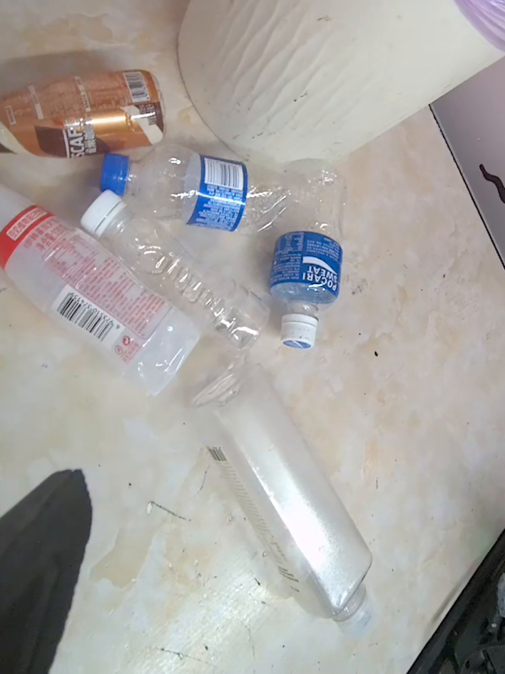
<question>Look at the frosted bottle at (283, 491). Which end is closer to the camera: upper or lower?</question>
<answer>Upper.</answer>
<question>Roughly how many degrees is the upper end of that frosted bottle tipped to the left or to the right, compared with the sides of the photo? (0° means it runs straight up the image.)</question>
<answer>Left by 29 deg.</answer>
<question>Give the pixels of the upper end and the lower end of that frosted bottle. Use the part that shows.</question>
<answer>(218, 375) and (362, 631)</answer>
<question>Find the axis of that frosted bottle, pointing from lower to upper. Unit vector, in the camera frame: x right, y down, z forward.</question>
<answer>[-0.52, -0.84, -0.14]</answer>
